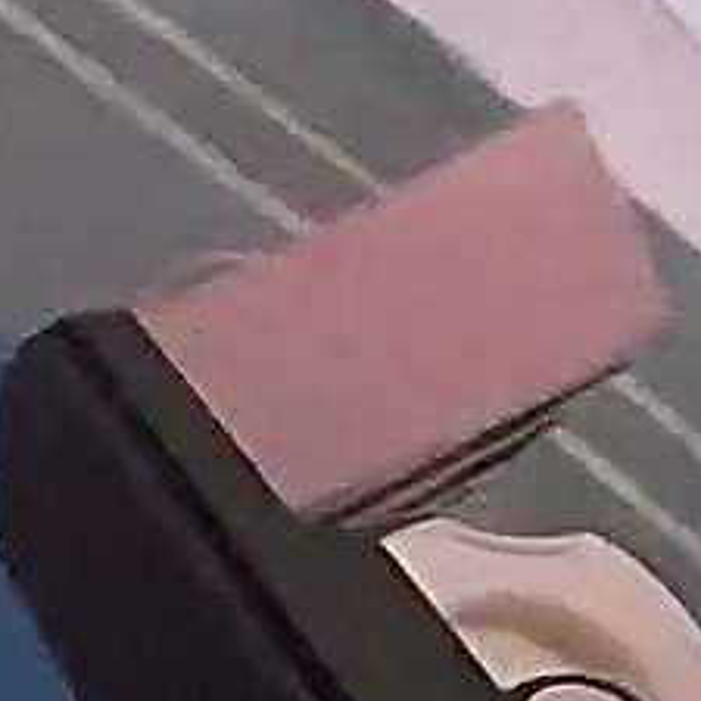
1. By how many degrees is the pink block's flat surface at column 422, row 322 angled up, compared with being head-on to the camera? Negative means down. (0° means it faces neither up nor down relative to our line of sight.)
12
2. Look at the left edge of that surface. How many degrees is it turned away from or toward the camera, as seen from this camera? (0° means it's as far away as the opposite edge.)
8 degrees away.
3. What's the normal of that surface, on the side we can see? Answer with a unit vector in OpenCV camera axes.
[-0.16, -0.20, -0.97]
